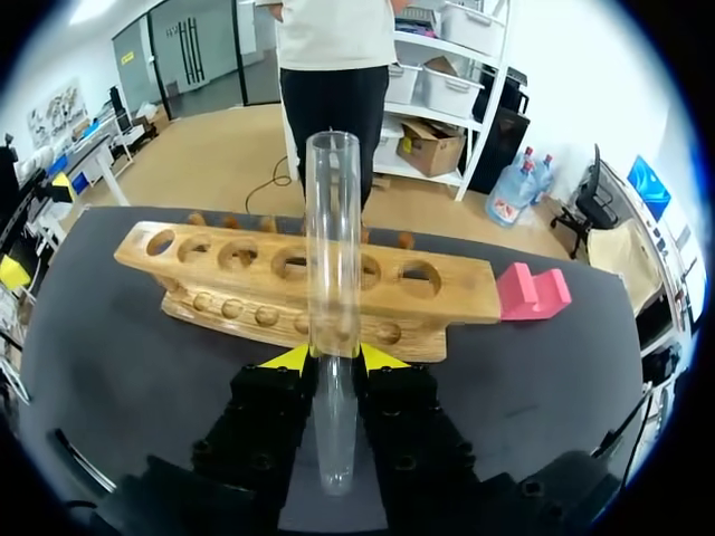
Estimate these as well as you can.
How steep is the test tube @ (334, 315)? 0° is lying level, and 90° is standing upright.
29°.

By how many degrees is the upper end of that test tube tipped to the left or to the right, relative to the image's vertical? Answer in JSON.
{"direction": "none", "degrees": 0}

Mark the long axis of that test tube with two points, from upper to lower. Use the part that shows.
(336, 131) and (336, 495)

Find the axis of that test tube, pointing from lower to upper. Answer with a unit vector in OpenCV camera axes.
[0.00, -1.00, 0.09]

